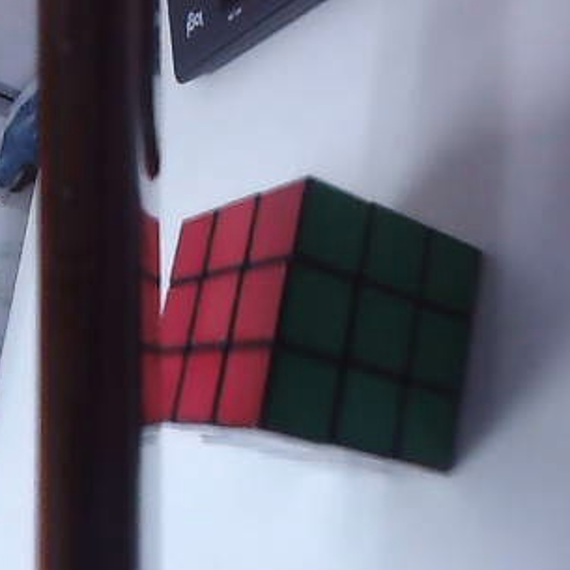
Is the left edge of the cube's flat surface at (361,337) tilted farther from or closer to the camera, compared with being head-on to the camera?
Closer
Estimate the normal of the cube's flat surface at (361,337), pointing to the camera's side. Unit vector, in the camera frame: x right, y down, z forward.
[0.61, -0.10, -0.79]
